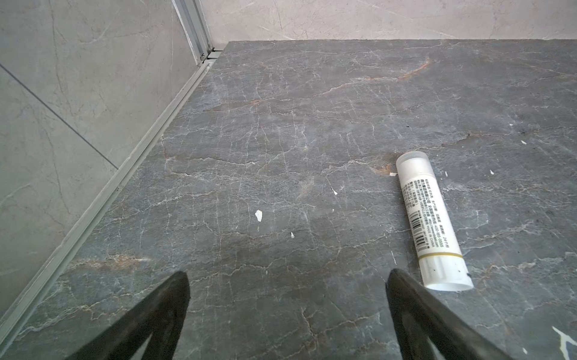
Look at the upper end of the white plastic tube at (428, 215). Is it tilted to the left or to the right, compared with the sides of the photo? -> left
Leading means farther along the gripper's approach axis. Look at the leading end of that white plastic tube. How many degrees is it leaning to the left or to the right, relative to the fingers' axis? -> right by 8°
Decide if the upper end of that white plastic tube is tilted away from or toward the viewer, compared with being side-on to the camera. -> away
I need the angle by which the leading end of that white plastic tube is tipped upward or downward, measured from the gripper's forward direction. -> up by 28°
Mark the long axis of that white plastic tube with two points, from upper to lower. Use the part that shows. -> (409, 151) and (451, 291)
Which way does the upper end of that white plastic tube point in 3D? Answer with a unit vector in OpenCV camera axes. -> x=0.11, y=-0.83, z=0.54
